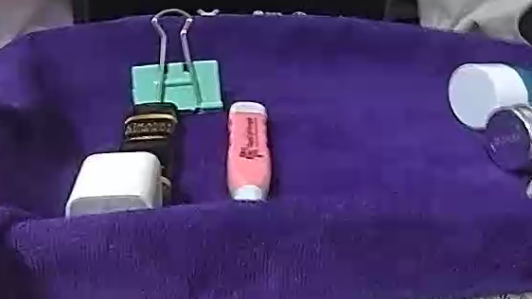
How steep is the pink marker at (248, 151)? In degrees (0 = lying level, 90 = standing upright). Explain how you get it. Ends: lower (248, 201); upper (247, 101)
Axis, upper to lower (right, down, forward): (0.03, 0.48, -0.88)
Up: (0.07, -0.89, -0.46)
Result: 1 degree.
